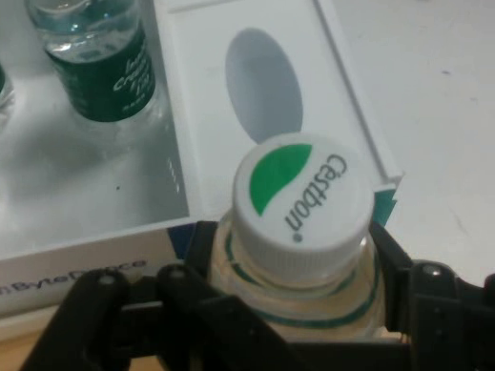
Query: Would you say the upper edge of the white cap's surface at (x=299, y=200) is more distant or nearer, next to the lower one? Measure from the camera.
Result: more distant
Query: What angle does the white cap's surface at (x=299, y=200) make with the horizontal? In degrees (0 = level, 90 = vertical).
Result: 3°
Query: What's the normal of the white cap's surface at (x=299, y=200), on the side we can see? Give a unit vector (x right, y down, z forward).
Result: (-0.01, -0.49, -0.87)
